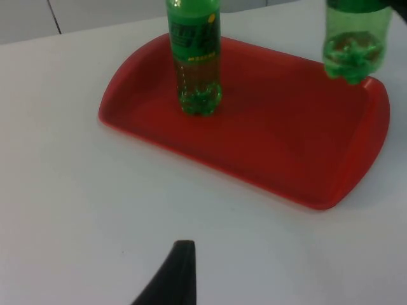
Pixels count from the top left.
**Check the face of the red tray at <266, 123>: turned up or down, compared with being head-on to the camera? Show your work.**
Normal (right, down, forward): x=-0.04, y=-0.65, z=-0.76
Result: up

